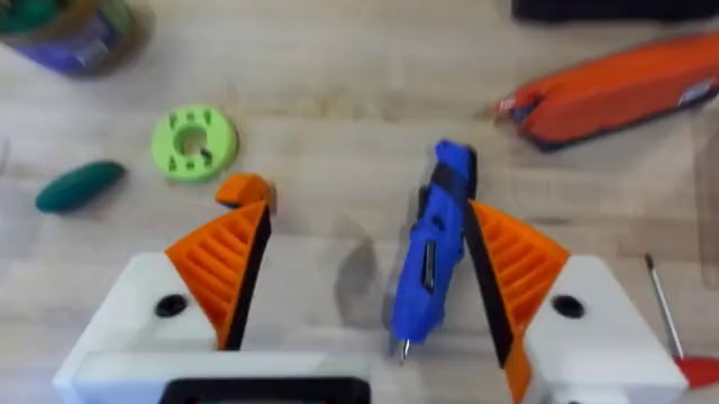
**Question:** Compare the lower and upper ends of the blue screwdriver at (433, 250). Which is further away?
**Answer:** The upper end.

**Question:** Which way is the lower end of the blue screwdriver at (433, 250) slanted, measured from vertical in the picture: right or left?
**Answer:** Left.

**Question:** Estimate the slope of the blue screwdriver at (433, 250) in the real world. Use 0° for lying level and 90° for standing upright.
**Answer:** 2 deg.

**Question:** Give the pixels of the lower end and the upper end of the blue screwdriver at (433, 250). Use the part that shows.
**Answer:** (404, 363) and (461, 143)

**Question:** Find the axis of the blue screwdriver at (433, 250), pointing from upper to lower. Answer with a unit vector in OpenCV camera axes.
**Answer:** x=-0.29, y=0.93, z=-0.22

